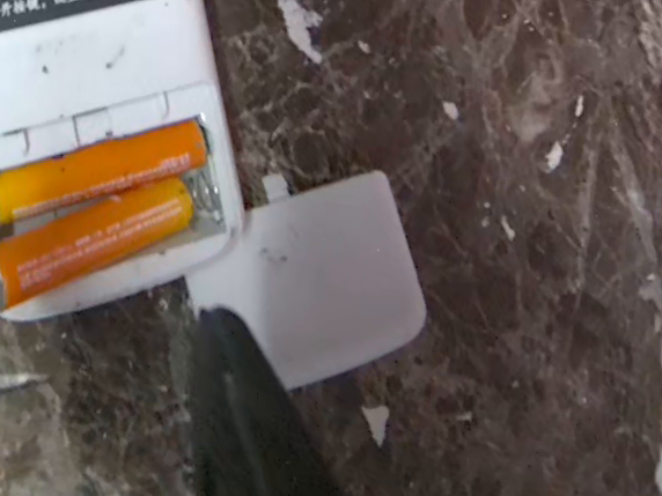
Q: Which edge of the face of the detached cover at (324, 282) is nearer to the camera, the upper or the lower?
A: the upper edge
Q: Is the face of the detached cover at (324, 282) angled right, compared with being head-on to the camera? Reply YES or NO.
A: YES
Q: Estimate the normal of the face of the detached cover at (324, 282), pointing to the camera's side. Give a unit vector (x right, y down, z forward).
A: [0.42, 0.19, -0.89]
